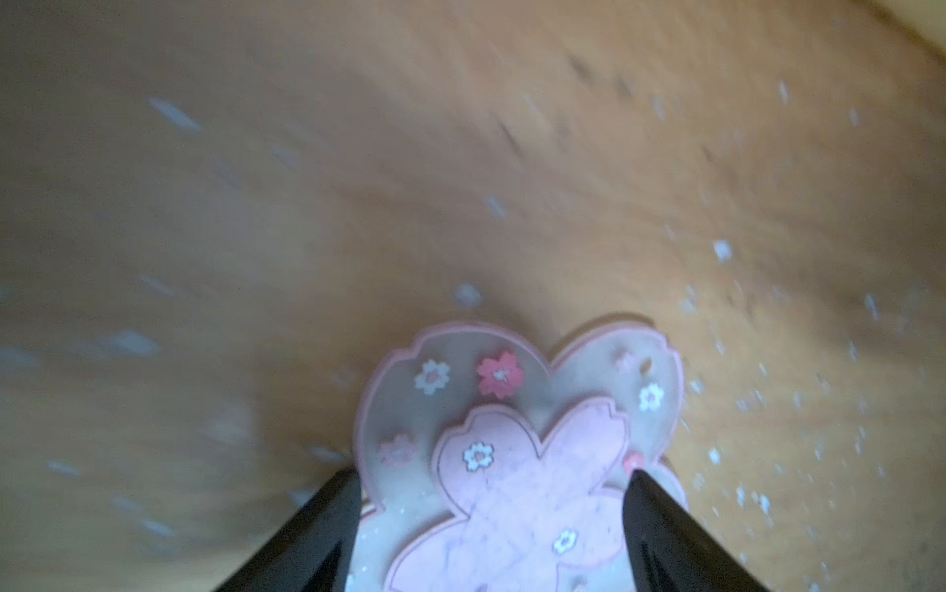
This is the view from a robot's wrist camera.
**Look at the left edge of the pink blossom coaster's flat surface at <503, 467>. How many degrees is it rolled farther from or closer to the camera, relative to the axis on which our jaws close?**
19° closer to the camera

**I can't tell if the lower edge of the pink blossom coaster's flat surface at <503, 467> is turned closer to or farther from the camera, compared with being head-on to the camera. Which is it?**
Farther from the camera

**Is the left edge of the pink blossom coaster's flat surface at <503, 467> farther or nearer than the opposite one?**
Nearer

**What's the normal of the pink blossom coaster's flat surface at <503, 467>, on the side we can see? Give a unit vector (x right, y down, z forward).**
[0.32, 0.22, -0.92]

